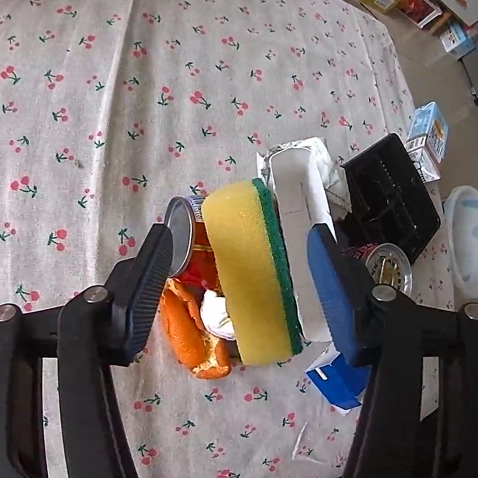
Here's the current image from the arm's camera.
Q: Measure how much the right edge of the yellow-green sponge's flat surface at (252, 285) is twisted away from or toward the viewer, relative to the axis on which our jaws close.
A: Toward the viewer by 6 degrees.
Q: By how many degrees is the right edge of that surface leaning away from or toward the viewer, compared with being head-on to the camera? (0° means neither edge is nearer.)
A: Toward the viewer by 3 degrees.
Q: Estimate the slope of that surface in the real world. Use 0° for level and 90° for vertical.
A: 37 degrees.
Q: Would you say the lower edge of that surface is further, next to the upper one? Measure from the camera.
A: Yes.
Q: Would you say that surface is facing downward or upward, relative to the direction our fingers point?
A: Upward.
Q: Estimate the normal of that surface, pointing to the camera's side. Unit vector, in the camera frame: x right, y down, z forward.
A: (-0.09, 0.22, -0.97)
